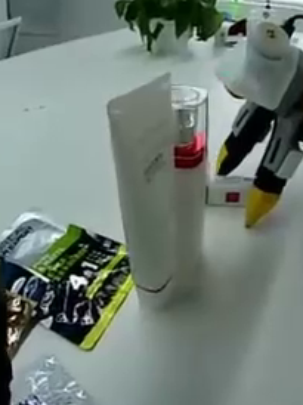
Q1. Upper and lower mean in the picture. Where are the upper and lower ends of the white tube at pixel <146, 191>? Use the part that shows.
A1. <140, 74> and <156, 306>

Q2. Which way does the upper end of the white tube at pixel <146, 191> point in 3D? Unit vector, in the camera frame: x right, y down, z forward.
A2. [-0.04, -0.81, -0.58]

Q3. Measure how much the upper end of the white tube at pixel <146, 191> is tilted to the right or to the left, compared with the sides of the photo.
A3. left by 4°

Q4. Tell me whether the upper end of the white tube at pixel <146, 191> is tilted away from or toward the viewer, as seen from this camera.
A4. toward

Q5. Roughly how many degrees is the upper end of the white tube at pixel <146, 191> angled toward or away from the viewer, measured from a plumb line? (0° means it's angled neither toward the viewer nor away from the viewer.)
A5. away by 4°

